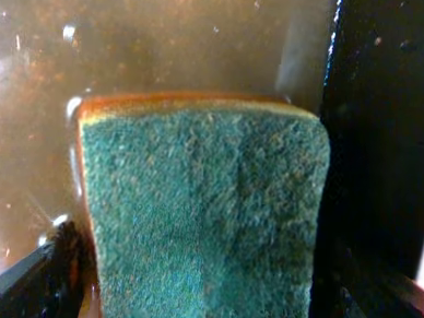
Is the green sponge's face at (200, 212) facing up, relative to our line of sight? no
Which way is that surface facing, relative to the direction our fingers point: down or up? up
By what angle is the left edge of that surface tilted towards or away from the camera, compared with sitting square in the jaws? towards the camera by 5°
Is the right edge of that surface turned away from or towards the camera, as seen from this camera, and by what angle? away from the camera by 5°
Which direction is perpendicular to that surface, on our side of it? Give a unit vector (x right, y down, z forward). [0.11, 0.26, -0.96]
